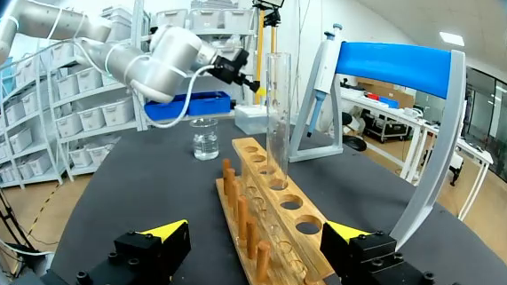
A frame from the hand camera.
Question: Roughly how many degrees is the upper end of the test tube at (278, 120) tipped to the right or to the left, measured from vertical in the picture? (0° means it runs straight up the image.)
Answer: 1° right

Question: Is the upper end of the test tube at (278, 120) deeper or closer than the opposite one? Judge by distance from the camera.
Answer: closer

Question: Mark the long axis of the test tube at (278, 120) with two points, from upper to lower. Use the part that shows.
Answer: (278, 52) and (276, 189)

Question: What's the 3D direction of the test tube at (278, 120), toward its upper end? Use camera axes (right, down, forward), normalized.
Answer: x=-0.03, y=-0.92, z=-0.39

